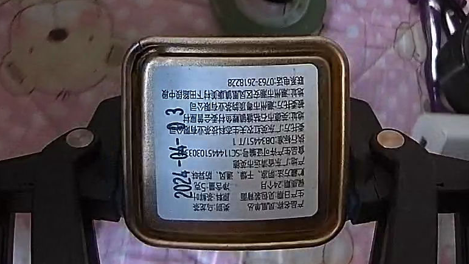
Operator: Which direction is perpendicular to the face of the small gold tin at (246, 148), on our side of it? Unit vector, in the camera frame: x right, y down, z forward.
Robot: x=0.07, y=0.19, z=-0.98
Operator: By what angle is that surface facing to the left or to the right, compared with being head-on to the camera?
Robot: 6 deg right.
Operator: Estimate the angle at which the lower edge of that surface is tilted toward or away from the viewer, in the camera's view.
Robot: 13 deg away.
